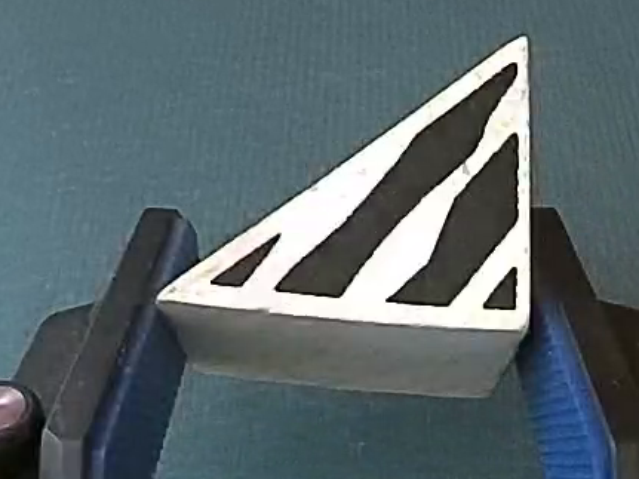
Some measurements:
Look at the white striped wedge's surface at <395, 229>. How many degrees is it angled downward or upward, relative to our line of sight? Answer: 28 degrees up
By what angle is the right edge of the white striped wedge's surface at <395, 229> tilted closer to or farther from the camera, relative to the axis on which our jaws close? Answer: 0 degrees
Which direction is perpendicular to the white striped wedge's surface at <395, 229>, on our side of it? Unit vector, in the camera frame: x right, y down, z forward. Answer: (-0.03, -0.45, -0.89)
